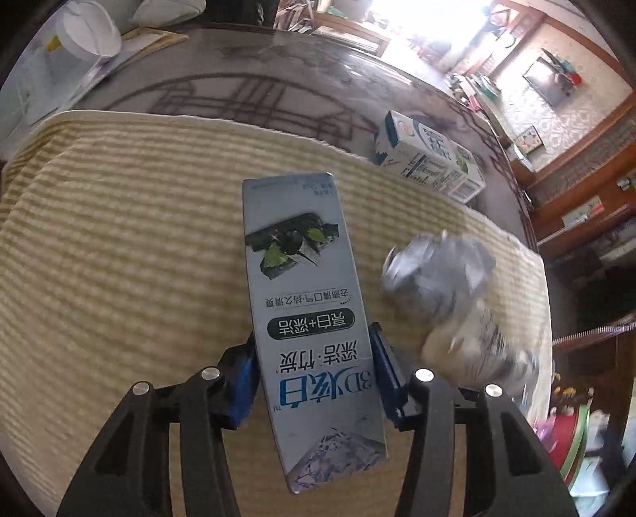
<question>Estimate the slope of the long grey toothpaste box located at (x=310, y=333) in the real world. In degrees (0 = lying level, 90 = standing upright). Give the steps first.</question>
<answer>Ends: upper (x=287, y=173); lower (x=338, y=488)
Axis, lower to upper (right, down, forward): x=-0.16, y=-0.94, z=0.30
Up: x=0.29, y=-0.36, z=-0.89
Result: 2°</answer>
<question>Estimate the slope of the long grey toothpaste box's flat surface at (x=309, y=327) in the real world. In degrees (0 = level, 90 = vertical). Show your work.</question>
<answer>Normal (right, down, forward): x=0.19, y=-0.31, z=-0.93
Up: x=0.29, y=-0.36, z=-0.89
Result: 7°</answer>
